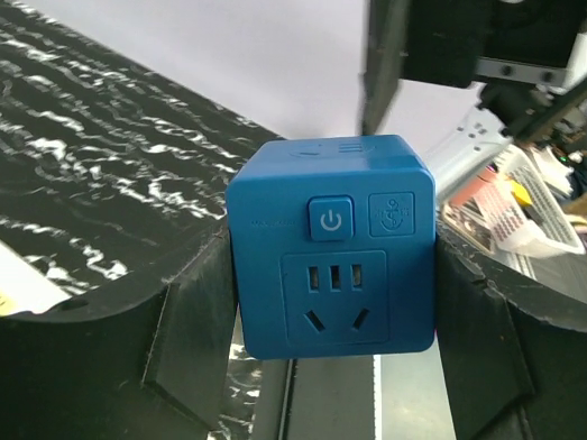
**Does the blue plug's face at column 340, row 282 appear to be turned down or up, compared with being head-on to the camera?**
down

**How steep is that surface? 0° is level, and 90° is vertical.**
61°

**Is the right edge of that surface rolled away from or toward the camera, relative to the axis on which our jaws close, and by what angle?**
away by 1°

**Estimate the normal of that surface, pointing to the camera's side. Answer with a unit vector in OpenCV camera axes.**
(-0.09, 0.24, -0.97)

